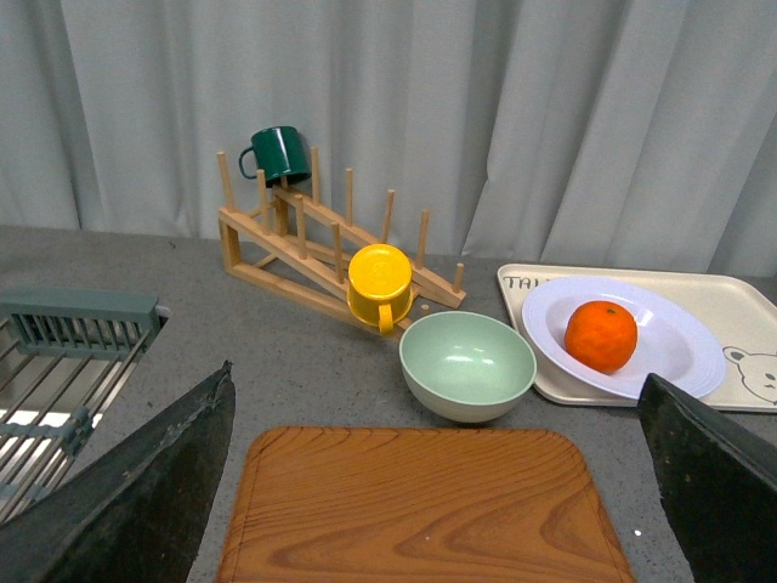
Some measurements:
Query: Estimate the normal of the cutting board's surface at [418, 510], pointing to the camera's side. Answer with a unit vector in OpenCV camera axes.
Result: (0.07, -0.83, -0.55)
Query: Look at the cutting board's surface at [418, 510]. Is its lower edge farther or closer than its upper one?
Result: closer
